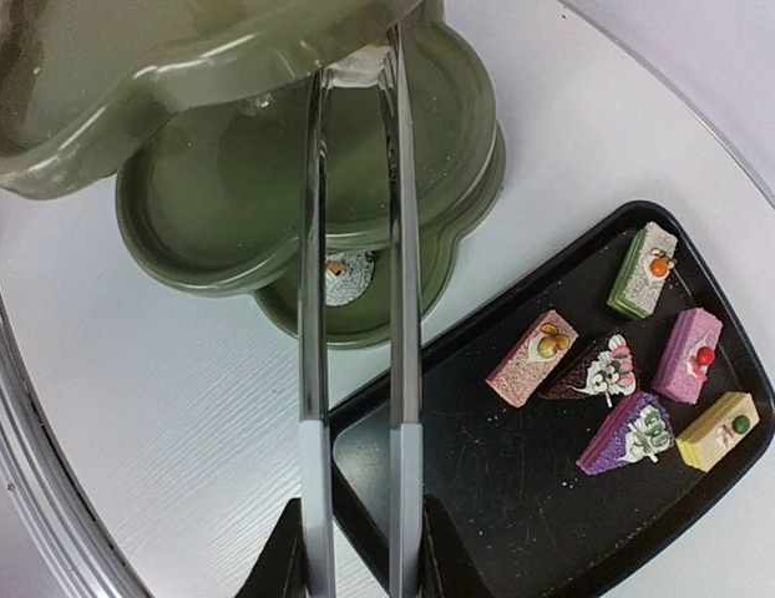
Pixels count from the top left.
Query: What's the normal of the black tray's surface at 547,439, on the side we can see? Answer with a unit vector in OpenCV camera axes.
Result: x=-0.12, y=-0.15, z=-0.98
